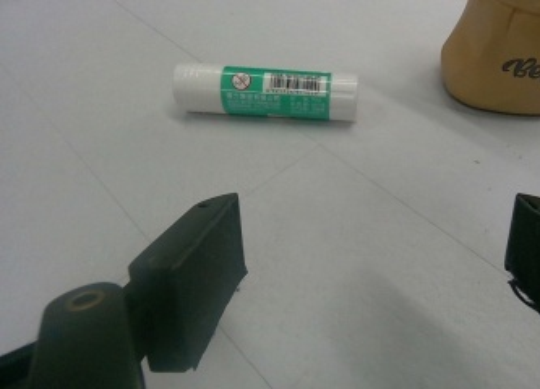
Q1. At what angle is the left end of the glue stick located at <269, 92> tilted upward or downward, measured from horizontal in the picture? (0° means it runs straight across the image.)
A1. Up by 5 degrees

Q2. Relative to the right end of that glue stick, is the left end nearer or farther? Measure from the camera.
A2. Farther

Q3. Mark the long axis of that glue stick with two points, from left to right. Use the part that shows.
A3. <172, 84> and <357, 100>

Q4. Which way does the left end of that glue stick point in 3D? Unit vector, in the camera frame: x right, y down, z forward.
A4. (-0.98, -0.09, 0.19)

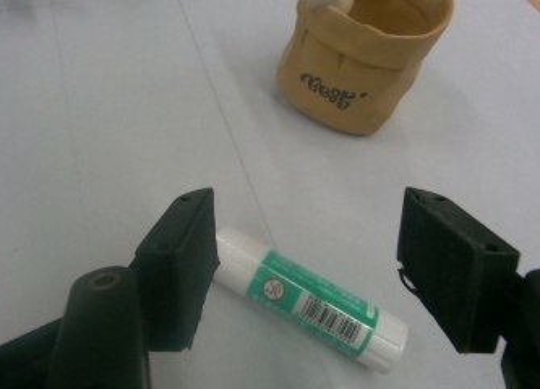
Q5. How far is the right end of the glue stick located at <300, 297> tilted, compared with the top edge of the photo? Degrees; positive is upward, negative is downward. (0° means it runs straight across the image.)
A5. -29

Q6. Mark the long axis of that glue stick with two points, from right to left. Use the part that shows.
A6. <401, 354> and <209, 246>

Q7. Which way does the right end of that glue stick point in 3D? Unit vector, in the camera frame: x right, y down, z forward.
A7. (0.87, 0.46, -0.17)

